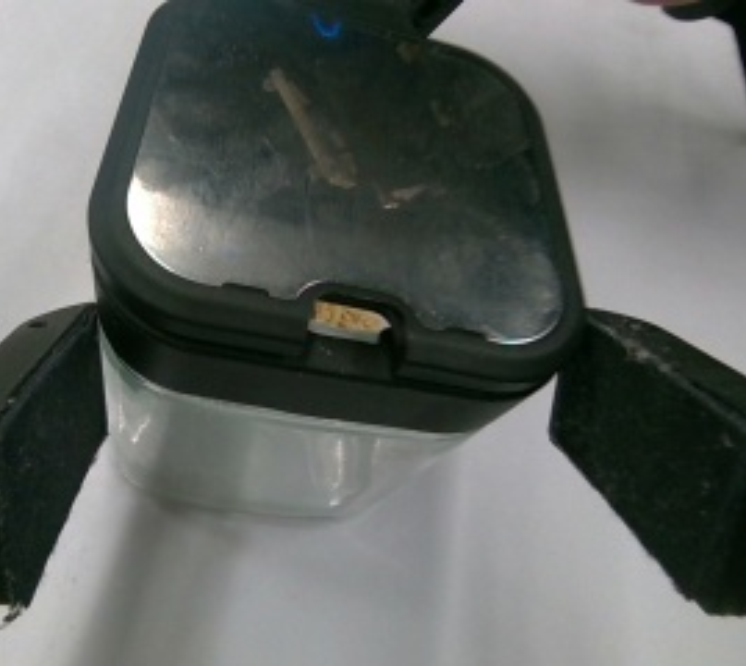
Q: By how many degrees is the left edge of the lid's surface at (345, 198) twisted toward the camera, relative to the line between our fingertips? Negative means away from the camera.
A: 10
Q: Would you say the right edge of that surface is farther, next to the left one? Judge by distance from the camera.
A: yes
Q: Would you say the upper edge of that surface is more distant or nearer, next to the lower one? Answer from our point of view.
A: more distant
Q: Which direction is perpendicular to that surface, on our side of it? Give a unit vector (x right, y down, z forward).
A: (0.32, -0.46, -0.83)
